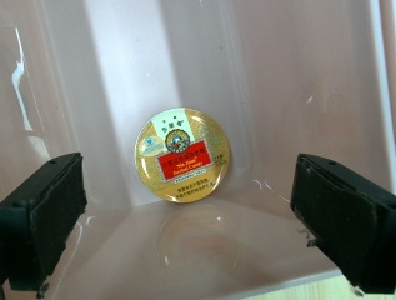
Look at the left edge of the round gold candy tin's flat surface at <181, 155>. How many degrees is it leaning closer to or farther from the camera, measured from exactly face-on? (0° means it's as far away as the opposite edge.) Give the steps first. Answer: Normal (right, down, forward): x=0.19, y=0.06, z=-0.98
Result: 8 degrees closer
